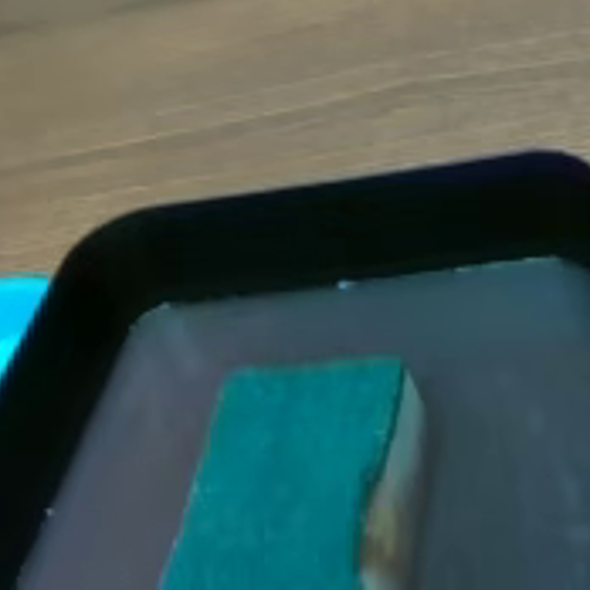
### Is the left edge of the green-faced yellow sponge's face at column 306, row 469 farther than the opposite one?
Yep.

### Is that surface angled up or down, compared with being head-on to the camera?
Up.

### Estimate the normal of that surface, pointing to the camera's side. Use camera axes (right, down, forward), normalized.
(-0.28, -0.78, -0.57)

